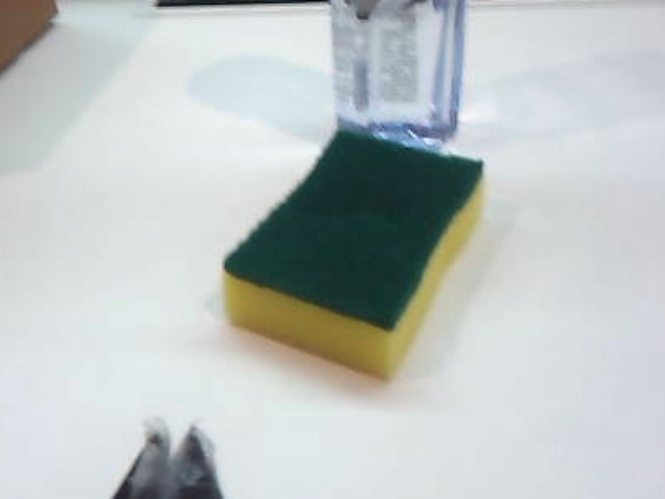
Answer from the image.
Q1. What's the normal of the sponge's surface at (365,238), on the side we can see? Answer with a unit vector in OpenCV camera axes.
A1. x=-0.03, y=-0.73, z=-0.68

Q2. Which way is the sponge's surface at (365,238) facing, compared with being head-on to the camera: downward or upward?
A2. upward

